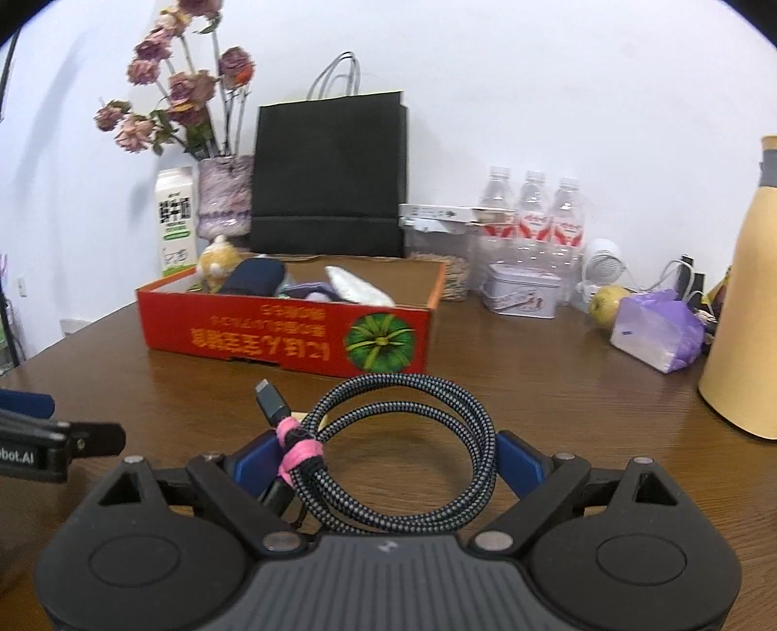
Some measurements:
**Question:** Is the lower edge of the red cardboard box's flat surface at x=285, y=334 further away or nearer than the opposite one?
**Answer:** further away

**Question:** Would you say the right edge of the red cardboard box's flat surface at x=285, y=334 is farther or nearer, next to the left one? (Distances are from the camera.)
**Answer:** nearer

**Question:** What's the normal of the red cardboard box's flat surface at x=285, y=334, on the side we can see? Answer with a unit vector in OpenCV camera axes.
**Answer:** x=-0.19, y=0.36, z=-0.91

